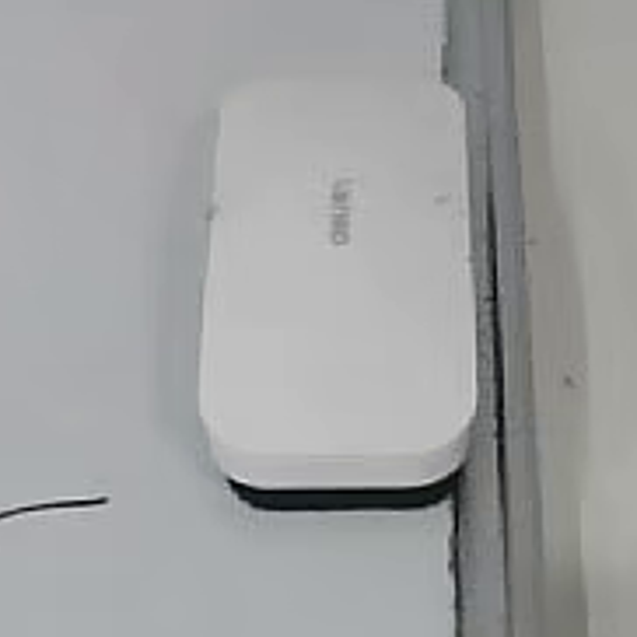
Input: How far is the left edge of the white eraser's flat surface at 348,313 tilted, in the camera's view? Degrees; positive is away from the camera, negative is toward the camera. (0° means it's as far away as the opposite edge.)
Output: 1
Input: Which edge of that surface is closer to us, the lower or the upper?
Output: The lower edge.
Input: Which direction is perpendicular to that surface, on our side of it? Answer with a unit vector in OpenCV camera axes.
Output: x=-0.03, y=-0.70, z=-0.71
